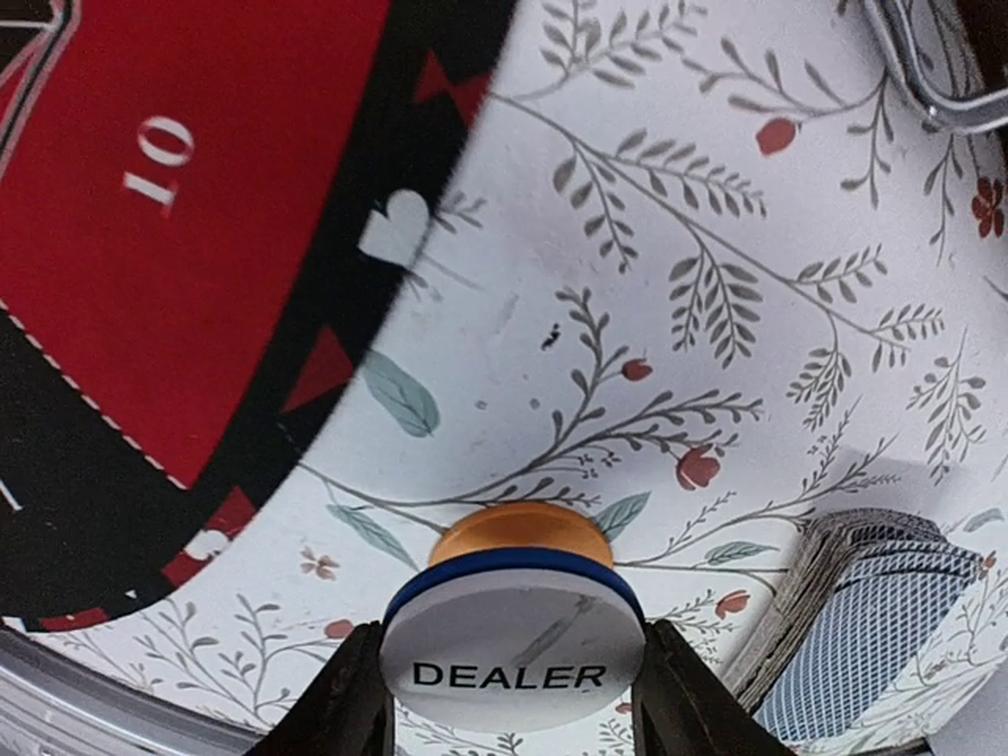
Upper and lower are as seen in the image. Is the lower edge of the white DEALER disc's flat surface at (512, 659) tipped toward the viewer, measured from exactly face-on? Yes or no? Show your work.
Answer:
Normal (right, down, forward): x=0.06, y=0.35, z=-0.94
Result: no
